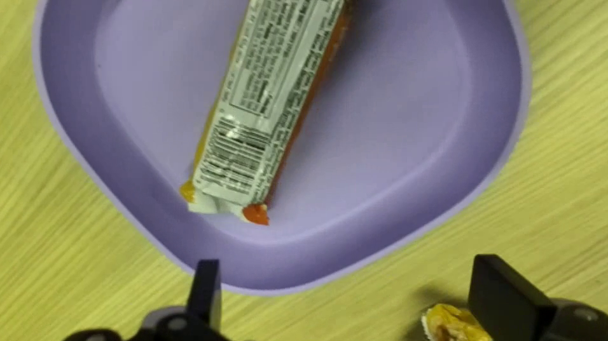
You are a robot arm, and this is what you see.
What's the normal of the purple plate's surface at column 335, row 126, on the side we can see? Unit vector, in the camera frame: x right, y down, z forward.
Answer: (-0.03, 0.34, -0.94)
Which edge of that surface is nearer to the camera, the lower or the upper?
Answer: upper
